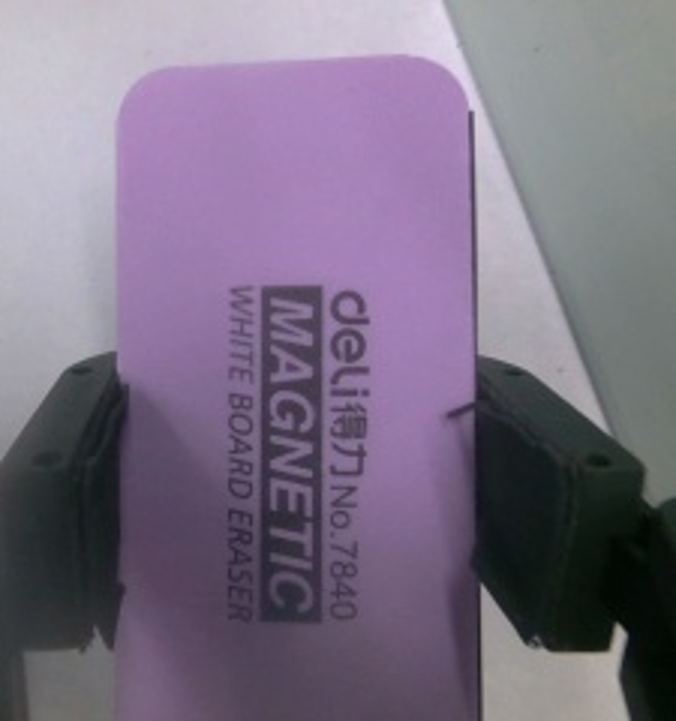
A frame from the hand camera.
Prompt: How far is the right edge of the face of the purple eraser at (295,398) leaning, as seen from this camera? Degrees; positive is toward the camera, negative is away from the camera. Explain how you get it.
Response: Normal (right, down, forward): x=0.06, y=-0.03, z=-1.00
Result: 0

